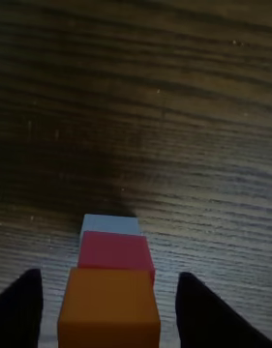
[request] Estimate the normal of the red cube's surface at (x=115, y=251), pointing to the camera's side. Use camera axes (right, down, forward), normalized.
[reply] (0.08, -0.97, -0.22)
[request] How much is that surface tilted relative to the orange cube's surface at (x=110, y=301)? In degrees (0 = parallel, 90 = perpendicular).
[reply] 5°
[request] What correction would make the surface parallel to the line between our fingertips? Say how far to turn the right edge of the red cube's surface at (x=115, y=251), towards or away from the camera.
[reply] Turn it towards the camera by 3°
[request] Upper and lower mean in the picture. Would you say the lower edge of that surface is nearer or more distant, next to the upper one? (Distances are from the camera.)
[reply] Nearer
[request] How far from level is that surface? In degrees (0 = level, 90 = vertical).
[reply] 89°
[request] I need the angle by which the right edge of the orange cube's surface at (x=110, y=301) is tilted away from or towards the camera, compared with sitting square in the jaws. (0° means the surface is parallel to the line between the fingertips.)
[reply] Away by 3°
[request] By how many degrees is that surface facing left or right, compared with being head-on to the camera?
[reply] Right by 5°
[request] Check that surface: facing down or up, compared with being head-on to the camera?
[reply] Up
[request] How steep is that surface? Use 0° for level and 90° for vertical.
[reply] 84°
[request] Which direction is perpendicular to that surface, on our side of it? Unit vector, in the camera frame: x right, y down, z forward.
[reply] (0.08, -0.95, -0.30)
